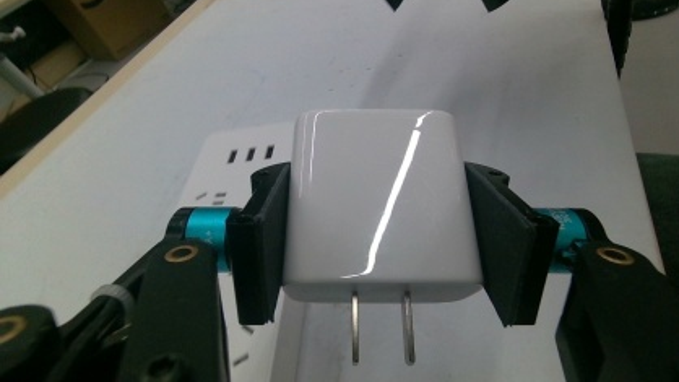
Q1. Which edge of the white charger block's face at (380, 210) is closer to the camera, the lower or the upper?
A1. The lower edge.

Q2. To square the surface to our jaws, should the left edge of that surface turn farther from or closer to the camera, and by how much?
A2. Turn it 1 deg closer to the camera.

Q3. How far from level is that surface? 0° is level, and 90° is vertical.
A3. 18 deg.

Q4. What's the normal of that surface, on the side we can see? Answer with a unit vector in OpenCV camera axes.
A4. x=-0.03, y=-0.42, z=-0.91

